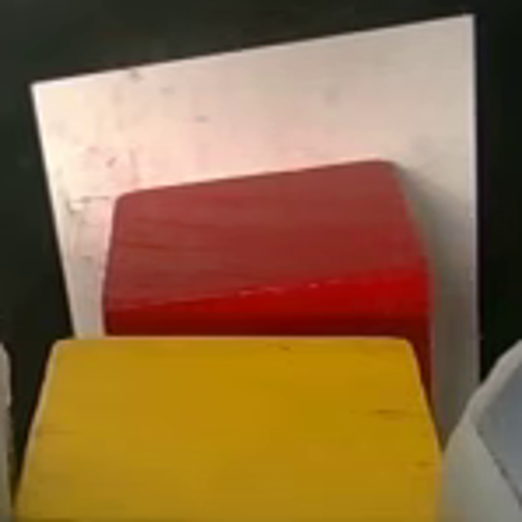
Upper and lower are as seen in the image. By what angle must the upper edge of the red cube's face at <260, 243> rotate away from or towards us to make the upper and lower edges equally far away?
turn it 69 degrees towards us
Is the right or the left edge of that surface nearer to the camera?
right
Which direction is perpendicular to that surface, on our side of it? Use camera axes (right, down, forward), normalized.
x=-0.09, y=-0.93, z=-0.36
